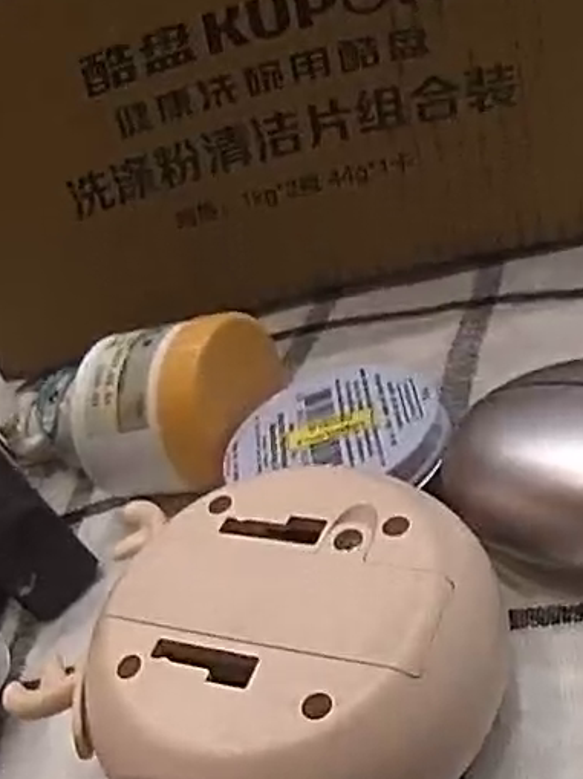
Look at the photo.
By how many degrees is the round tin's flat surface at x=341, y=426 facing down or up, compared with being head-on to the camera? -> up by 56°
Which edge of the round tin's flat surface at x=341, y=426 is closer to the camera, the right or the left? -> the right edge
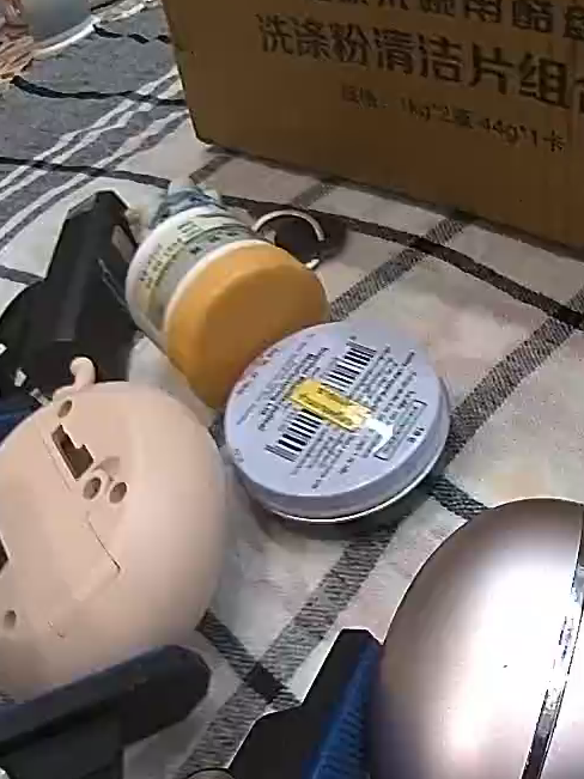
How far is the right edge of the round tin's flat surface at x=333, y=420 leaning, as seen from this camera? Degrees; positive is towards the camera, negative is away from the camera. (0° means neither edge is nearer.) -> 16
